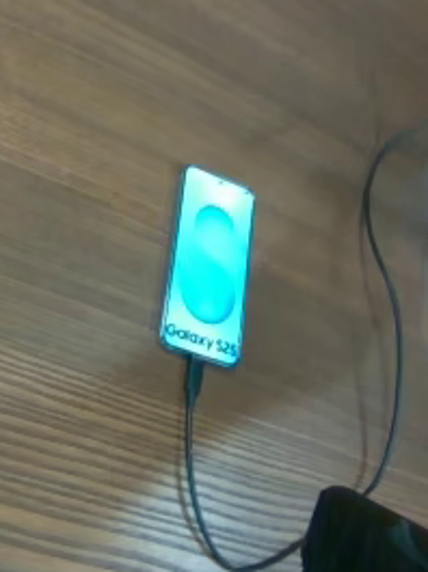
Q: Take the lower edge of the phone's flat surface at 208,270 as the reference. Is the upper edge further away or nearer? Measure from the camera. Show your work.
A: Normal (right, down, forward): x=0.65, y=-0.18, z=-0.73
Result: Further away.
